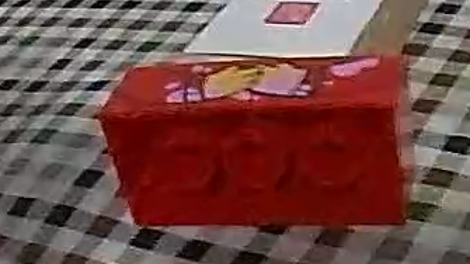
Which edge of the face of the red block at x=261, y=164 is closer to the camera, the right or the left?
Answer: Right.
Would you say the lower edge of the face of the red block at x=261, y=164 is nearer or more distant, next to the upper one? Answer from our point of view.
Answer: More distant.
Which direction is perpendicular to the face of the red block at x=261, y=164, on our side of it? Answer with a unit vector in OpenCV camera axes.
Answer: x=-0.29, y=0.54, z=-0.79
